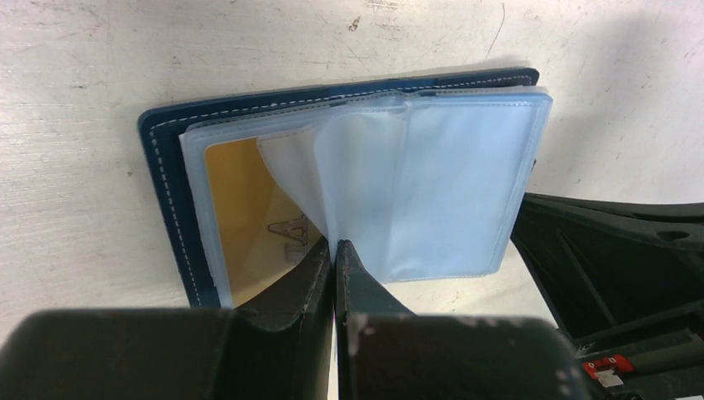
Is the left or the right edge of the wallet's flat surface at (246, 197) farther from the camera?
Right
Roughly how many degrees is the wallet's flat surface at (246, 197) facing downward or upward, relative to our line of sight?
30 degrees down
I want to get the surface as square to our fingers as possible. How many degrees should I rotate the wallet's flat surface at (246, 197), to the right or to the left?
Turn it 24 degrees left
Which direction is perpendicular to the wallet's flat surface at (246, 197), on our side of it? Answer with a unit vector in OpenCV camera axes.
[0.38, 0.50, -0.78]
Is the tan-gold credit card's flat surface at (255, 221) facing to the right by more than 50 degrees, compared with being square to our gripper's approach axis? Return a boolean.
False
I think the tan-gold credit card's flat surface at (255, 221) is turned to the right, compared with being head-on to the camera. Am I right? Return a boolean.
True
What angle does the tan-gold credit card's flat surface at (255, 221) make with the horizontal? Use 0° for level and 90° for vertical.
1 degree
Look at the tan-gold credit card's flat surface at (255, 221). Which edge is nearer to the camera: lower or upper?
Upper
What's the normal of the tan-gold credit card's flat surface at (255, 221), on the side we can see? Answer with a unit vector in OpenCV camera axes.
[0.45, 0.51, -0.73]
